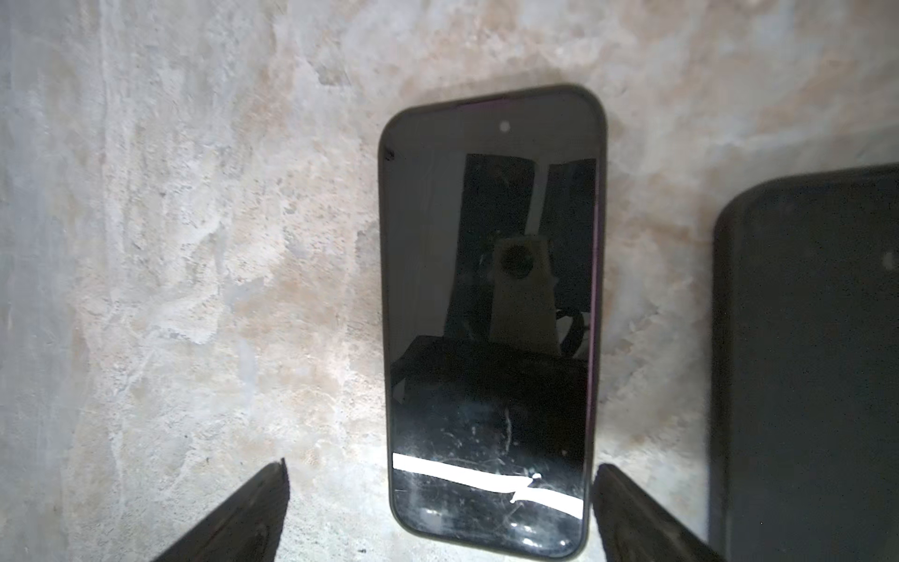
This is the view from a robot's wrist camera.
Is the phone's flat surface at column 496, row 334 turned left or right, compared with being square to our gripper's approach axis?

Left.

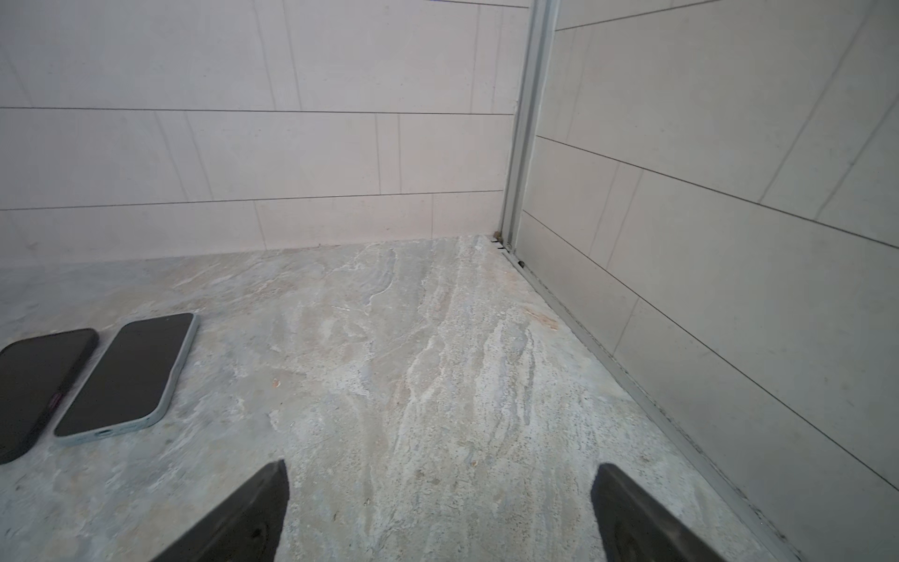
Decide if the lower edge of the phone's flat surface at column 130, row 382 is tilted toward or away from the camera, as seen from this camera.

Toward the camera.

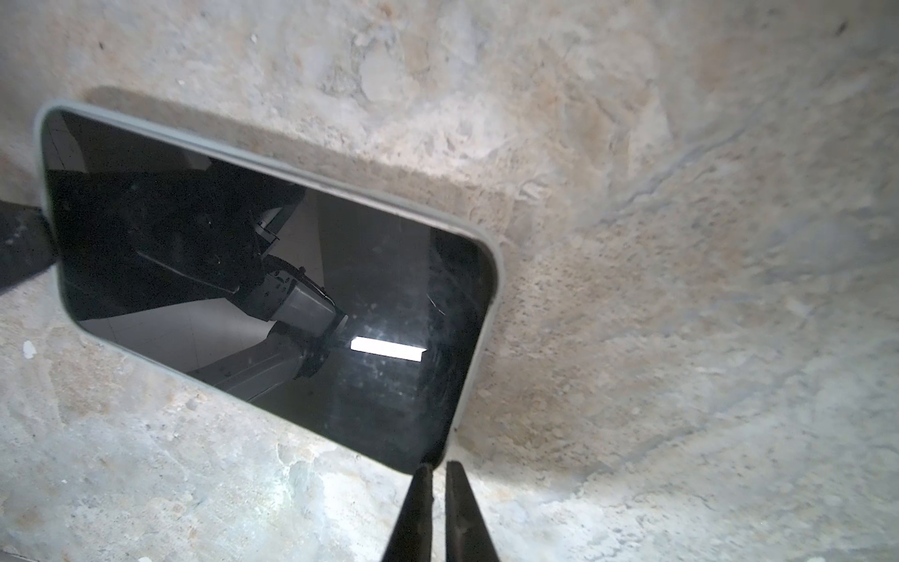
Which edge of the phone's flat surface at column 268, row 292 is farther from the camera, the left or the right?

The left edge.

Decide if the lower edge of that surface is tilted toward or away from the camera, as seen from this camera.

Away from the camera.

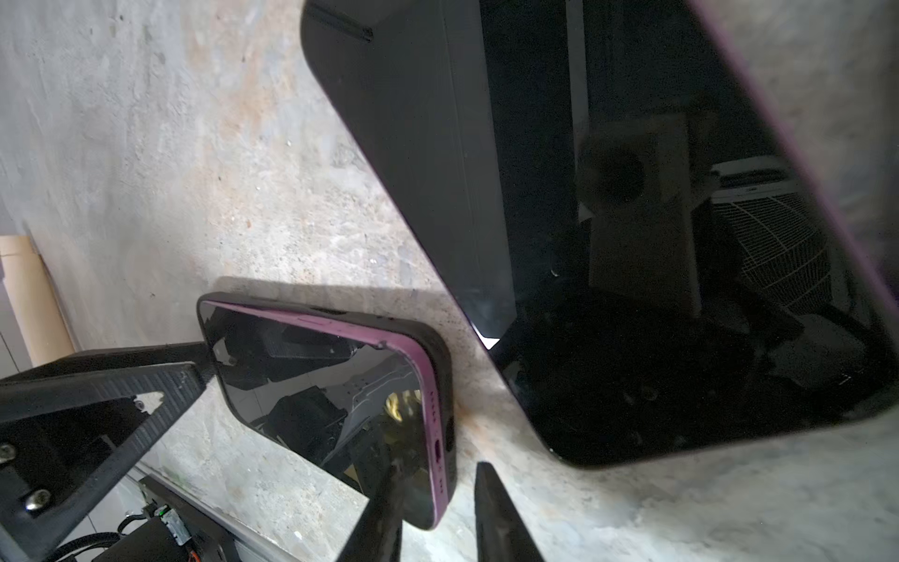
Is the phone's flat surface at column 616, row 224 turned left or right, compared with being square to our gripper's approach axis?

Left.

